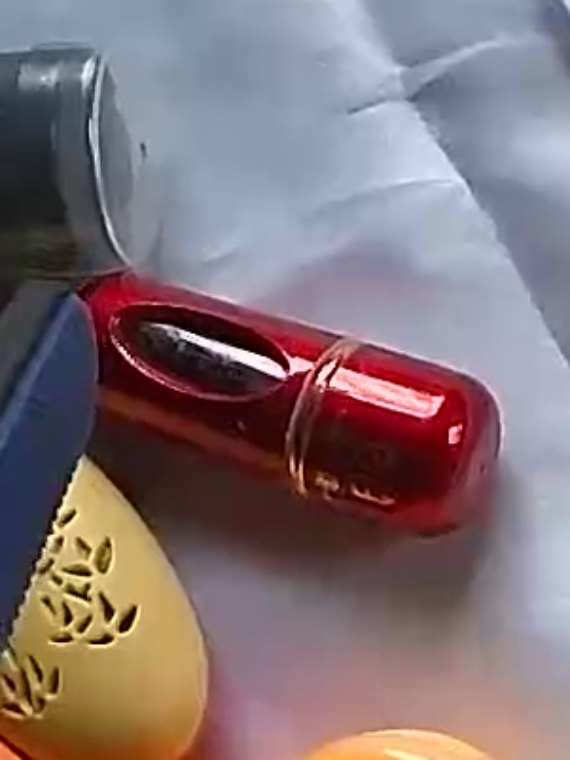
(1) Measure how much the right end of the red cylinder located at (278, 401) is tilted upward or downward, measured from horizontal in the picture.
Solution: 21 degrees down.
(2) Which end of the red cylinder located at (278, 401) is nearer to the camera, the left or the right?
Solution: Right.
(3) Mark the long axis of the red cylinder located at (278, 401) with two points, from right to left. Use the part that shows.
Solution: (489, 476) and (70, 317)
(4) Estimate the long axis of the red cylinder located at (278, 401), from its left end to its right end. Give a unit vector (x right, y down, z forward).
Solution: [0.85, 0.32, -0.42]
